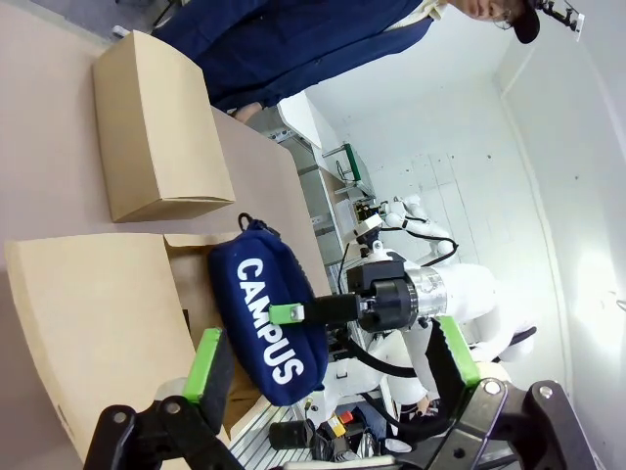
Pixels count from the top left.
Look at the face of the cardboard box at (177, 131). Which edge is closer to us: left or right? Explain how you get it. Normal (right, down, forward): [0.92, -0.28, -0.29]
Result: left
